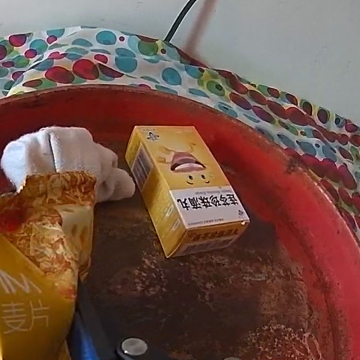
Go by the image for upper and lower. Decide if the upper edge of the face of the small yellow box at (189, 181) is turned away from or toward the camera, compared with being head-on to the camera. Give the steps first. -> Normal (right, down, forward): (0.37, -0.67, -0.64)
Result: away
